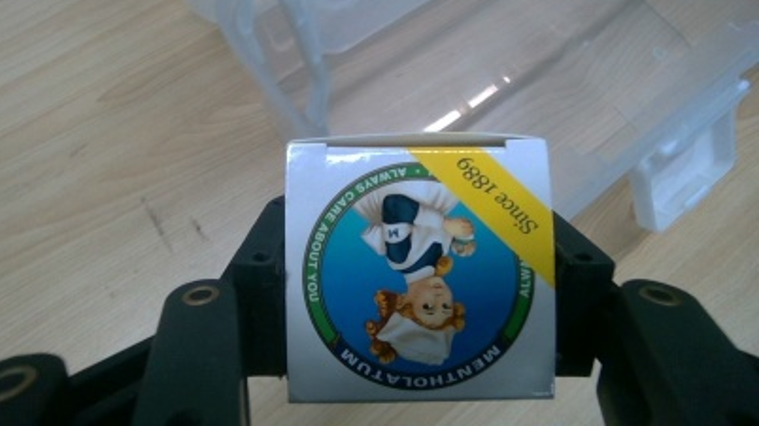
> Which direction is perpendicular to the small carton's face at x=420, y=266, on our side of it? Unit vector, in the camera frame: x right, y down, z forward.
[0.03, -0.01, -1.00]
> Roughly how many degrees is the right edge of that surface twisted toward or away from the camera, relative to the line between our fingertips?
toward the camera by 1°
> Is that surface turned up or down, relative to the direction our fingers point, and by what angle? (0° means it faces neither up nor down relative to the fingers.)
up by 21°
